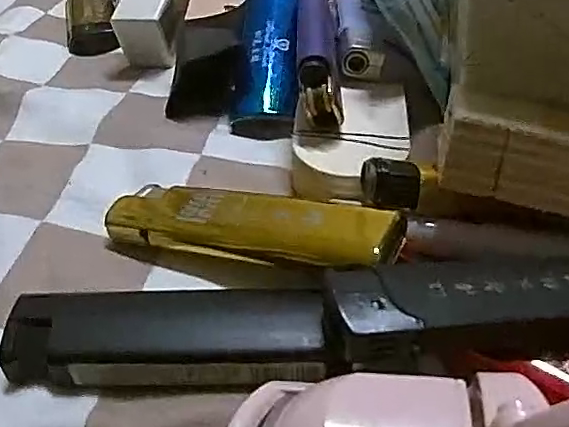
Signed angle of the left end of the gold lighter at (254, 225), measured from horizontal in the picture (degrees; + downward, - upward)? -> -7
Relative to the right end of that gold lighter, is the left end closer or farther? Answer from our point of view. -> Farther.
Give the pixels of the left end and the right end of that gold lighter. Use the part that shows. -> (105, 208) and (403, 245)
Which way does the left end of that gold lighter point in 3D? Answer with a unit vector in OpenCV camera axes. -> x=-0.89, y=-0.11, z=0.45
